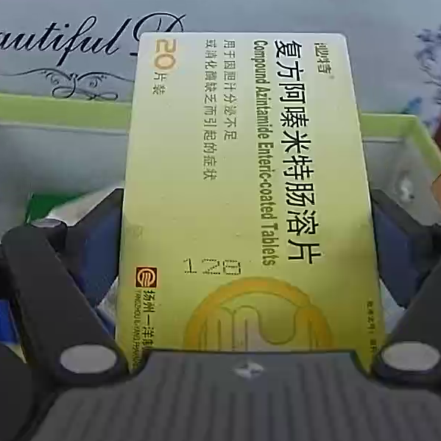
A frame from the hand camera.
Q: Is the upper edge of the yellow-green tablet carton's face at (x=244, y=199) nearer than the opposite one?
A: nope
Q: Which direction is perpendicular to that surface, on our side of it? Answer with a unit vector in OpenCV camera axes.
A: (-0.02, -0.30, -0.95)
